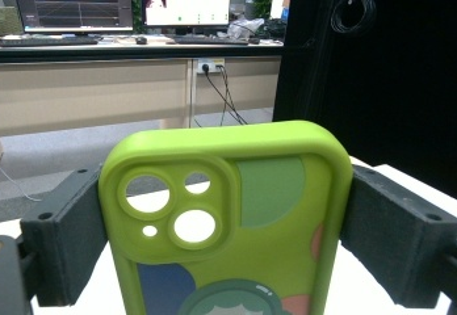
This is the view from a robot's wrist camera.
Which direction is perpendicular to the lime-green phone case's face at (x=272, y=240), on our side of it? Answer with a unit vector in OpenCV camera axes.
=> x=0.15, y=0.32, z=-0.94
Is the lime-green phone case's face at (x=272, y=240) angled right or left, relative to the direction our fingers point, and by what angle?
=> Right by 3 degrees.
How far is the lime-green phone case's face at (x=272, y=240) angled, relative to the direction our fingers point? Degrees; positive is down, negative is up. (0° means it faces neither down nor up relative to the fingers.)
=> 1
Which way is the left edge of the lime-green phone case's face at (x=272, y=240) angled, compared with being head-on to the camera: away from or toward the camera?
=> Toward.
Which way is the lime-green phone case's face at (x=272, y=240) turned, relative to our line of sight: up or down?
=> Down.
